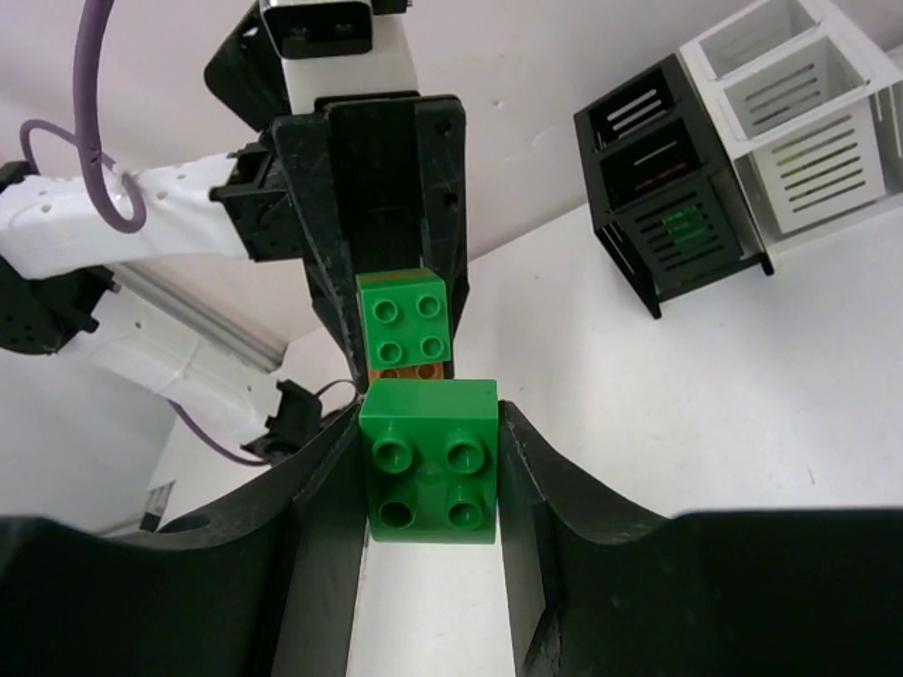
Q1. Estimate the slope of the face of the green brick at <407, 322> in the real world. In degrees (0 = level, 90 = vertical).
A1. 68°.

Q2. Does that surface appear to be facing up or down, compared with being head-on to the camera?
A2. Down.

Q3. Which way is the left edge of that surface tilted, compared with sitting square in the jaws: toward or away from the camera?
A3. Toward.

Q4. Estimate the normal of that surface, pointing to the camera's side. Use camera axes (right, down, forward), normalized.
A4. x=0.16, y=0.18, z=-0.97

